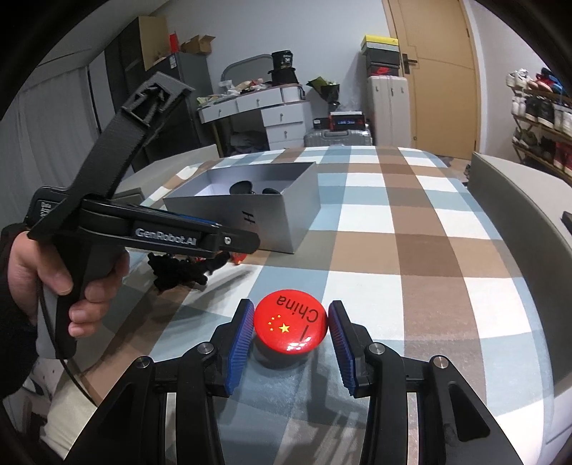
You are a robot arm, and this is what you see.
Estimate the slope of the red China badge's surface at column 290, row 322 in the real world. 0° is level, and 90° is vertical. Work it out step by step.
Normal (right, down, forward): (0.08, -0.76, -0.65)
Up: (-0.17, -0.82, -0.55)
Result: 16 degrees.

